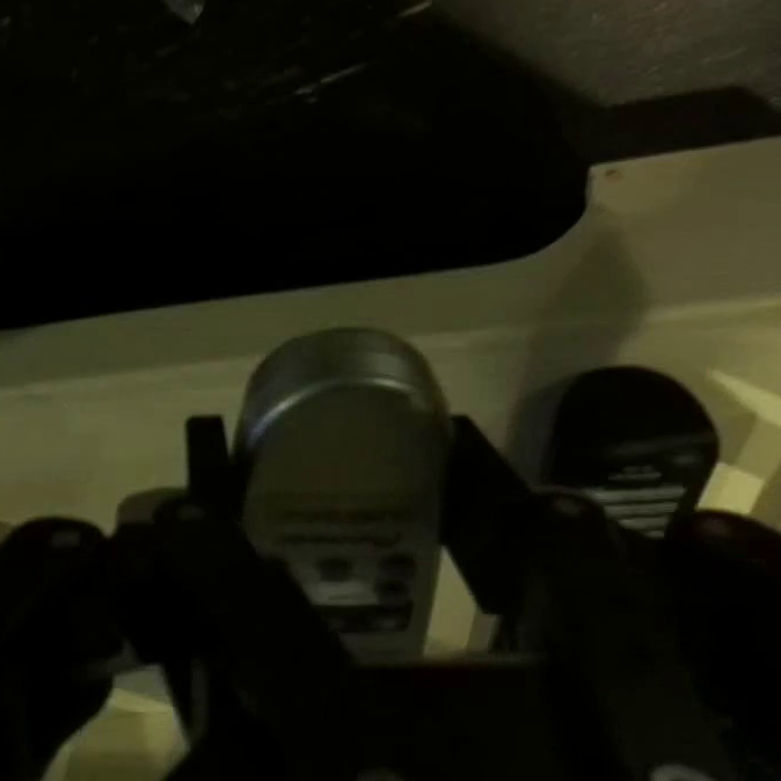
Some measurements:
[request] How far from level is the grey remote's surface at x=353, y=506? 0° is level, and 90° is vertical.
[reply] 18°
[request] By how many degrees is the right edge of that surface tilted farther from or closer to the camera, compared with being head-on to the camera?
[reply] 11° farther
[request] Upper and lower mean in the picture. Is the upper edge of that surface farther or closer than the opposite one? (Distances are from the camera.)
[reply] Closer
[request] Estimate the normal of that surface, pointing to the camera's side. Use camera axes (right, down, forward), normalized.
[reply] (0.20, 0.43, -0.88)
